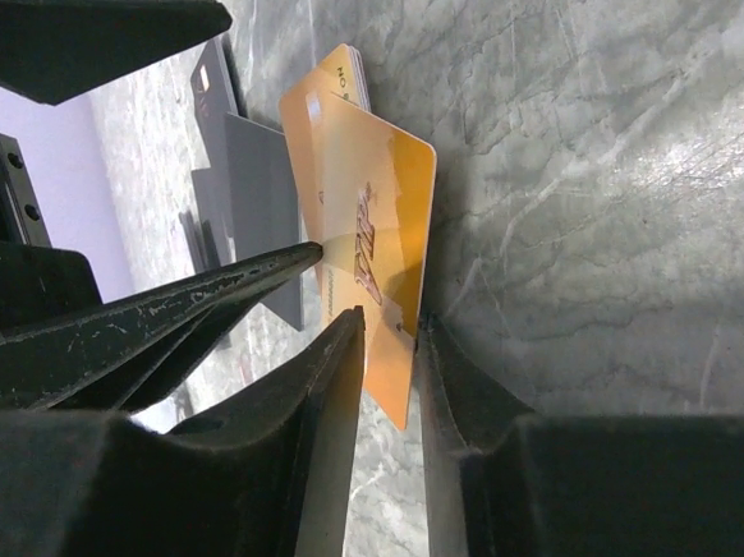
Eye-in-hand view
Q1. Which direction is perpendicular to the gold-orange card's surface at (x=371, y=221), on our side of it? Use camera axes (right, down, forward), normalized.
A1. (-0.86, 0.21, -0.47)

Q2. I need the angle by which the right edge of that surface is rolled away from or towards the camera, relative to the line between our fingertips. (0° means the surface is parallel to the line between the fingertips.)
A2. towards by 55 degrees

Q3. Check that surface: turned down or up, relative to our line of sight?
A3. down

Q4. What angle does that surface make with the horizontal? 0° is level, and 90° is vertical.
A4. 1 degree

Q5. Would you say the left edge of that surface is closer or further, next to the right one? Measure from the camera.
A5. further

